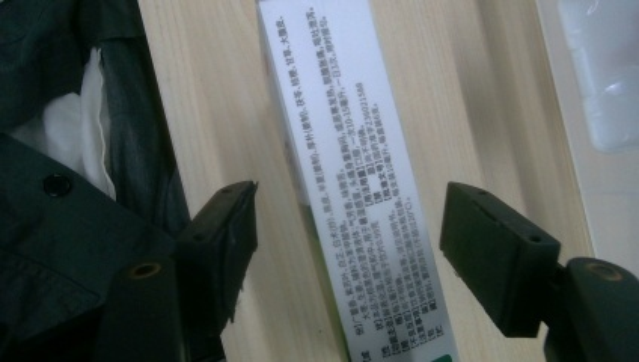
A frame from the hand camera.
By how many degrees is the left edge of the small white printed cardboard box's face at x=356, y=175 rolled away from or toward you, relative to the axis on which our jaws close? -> 5 deg toward
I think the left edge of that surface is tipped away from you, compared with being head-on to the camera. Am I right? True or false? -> false
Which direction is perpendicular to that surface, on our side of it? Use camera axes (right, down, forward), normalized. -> (0.10, 0.00, -1.00)
